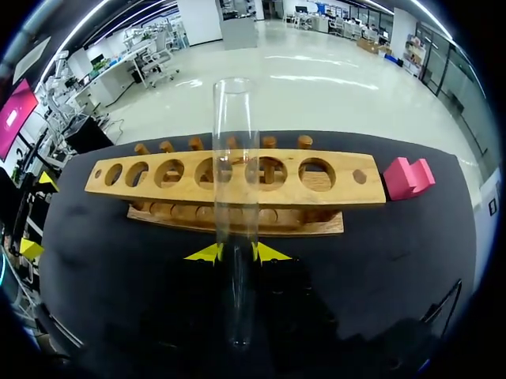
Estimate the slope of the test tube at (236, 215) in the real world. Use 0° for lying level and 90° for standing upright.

29°

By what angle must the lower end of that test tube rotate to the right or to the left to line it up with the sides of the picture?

turn it to the left by 1°

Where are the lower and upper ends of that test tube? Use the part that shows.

(240, 350) and (235, 77)

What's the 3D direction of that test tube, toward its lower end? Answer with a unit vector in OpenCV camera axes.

x=0.01, y=1.00, z=0.03

